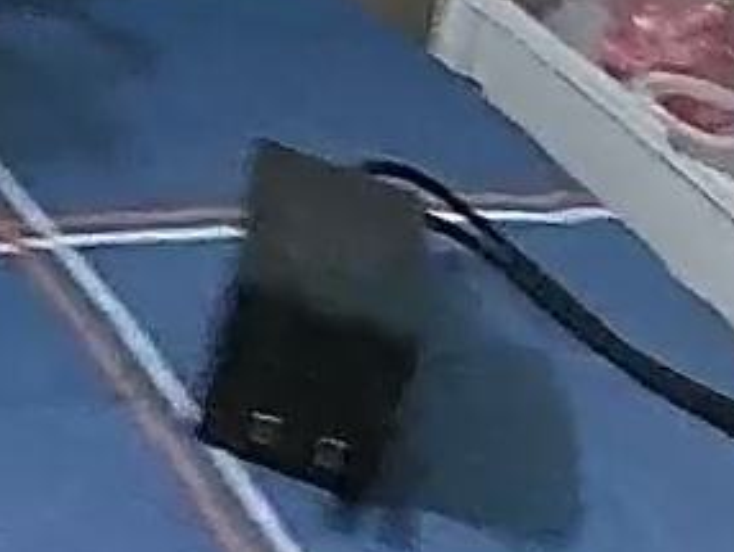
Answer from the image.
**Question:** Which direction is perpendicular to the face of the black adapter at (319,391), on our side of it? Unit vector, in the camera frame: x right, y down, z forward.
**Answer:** x=-0.02, y=0.47, z=-0.88

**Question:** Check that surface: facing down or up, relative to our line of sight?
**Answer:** Down.

